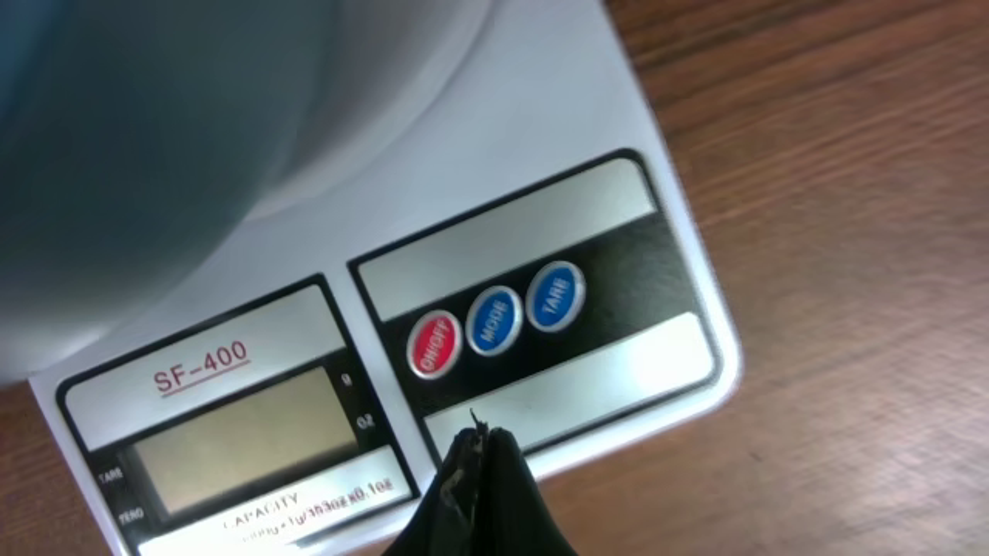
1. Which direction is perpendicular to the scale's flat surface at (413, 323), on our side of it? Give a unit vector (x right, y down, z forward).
[-0.02, 0.07, -1.00]
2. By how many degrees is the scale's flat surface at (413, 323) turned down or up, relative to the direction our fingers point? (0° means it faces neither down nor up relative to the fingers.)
Up by 22°
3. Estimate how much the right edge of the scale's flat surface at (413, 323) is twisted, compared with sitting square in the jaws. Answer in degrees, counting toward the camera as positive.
1
